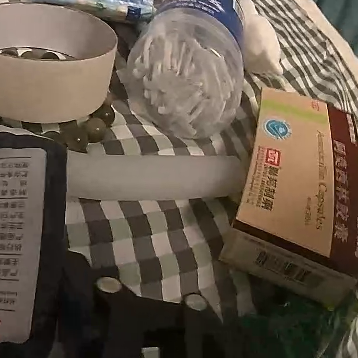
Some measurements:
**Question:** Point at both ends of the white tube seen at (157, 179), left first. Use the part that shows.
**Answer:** (67, 177) and (245, 178)

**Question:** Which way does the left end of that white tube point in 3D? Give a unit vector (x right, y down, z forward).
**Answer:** [-0.86, -0.02, -0.51]

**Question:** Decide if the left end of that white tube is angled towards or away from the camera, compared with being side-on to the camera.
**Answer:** towards

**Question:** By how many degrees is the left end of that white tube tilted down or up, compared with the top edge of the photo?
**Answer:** 0°

